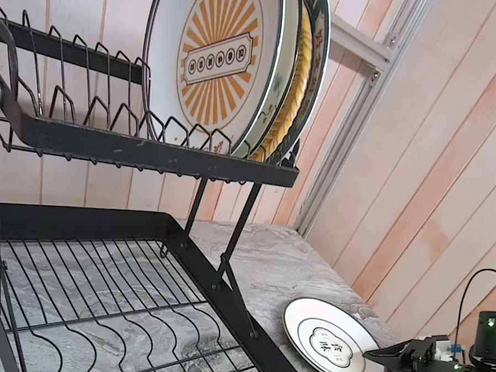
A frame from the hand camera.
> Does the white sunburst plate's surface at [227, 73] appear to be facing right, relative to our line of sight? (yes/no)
no
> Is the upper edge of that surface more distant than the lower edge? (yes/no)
yes
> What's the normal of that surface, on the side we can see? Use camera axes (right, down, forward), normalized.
x=-0.69, y=-0.16, z=-0.71
